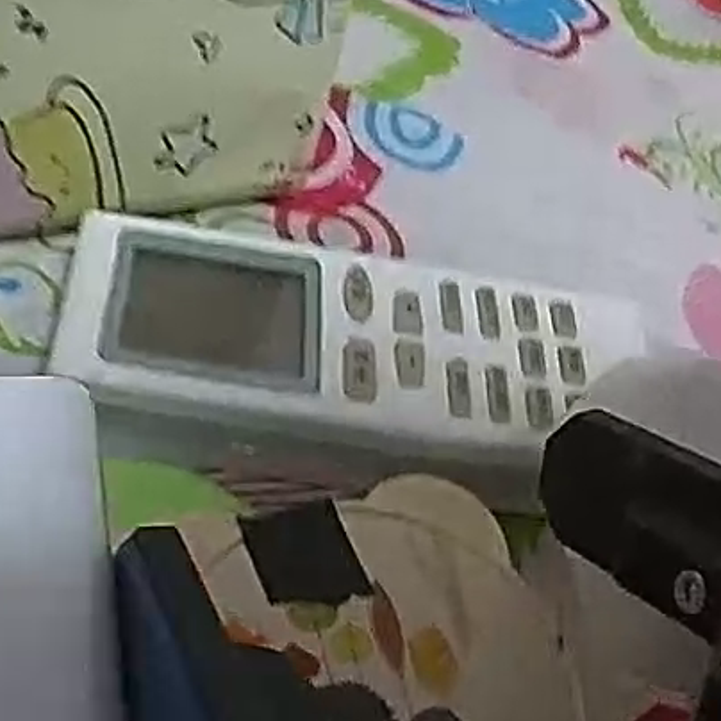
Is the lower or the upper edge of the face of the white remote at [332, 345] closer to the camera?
lower
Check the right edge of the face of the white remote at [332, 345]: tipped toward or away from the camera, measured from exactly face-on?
away
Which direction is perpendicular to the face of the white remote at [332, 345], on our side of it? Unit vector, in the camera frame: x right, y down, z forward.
(0.25, -0.63, -0.73)
